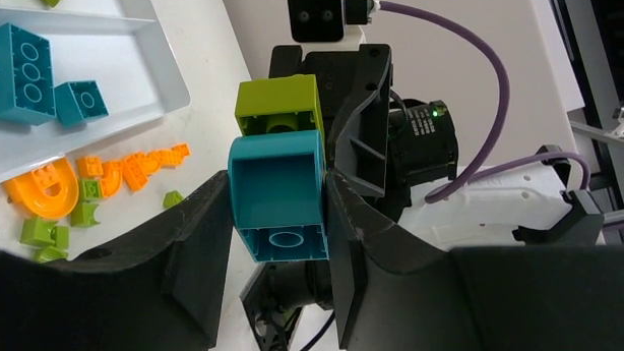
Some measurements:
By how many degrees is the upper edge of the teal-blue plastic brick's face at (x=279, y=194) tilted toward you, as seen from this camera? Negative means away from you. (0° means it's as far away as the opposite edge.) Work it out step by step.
Normal (right, down, forward): (-0.08, -0.18, -0.98)
Result: -8
